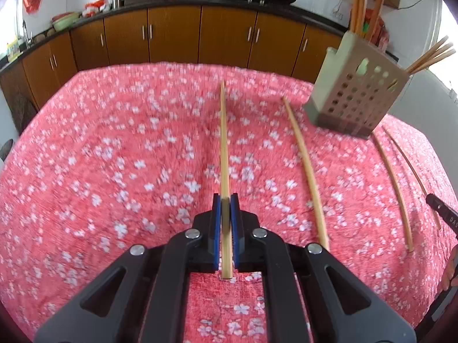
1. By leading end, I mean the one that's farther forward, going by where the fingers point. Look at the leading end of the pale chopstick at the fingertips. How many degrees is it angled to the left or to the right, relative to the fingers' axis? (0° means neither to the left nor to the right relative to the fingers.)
Left by 1 degree
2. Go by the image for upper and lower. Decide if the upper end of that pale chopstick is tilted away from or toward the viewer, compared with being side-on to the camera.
Away
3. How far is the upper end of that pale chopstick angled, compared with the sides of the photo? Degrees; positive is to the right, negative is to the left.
-2
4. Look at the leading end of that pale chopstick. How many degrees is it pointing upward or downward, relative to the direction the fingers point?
Up by 30 degrees
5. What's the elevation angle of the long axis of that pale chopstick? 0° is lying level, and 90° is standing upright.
5 degrees
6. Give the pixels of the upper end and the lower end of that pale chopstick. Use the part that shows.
(222, 80) and (227, 278)
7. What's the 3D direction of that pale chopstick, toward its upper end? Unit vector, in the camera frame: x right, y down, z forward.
x=-0.04, y=-0.78, z=0.63
